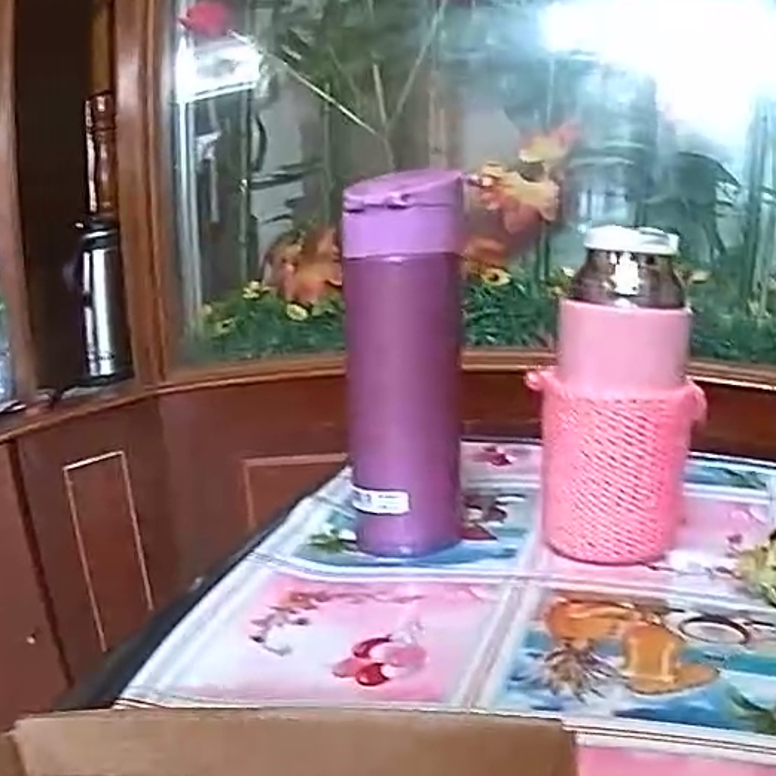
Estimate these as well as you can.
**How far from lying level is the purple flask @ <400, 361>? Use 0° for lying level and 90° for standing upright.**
89 degrees

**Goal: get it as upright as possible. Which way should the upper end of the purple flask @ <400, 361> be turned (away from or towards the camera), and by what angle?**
turn it towards the camera by 1 degree

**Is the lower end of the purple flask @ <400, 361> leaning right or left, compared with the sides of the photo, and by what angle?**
0 degrees

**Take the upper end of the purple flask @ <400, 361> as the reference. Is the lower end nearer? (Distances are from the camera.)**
no

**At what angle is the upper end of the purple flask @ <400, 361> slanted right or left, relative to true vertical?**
right by 1 degree

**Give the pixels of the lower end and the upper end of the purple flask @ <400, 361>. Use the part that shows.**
<403, 556> and <404, 170>

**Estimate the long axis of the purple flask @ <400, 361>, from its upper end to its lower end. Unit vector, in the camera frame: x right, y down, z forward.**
x=0.03, y=0.99, z=0.17

